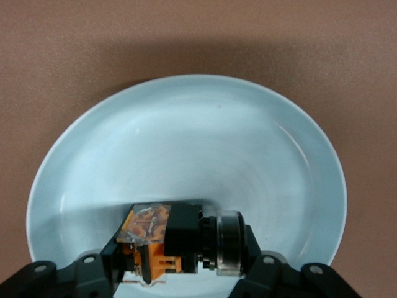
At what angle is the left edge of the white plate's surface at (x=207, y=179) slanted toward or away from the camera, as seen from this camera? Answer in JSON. {"direction": "toward", "degrees": 8}
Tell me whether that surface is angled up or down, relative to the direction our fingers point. down
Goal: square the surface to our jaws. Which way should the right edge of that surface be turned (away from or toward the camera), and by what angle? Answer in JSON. {"turn": "toward", "degrees": 5}
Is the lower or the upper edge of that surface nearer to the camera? upper
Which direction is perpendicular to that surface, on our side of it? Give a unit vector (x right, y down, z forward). (0.09, 0.28, -0.95)
